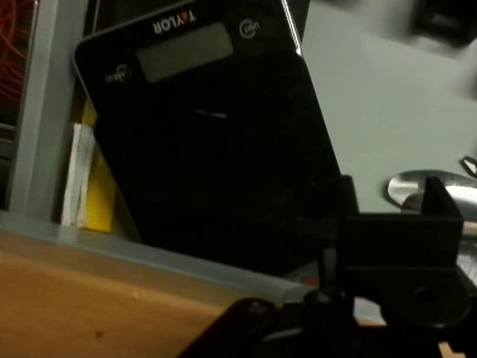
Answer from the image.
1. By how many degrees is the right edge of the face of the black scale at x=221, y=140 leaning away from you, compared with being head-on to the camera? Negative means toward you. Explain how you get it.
Normal (right, down, forward): (-0.20, 0.08, -0.98)
Result: -14
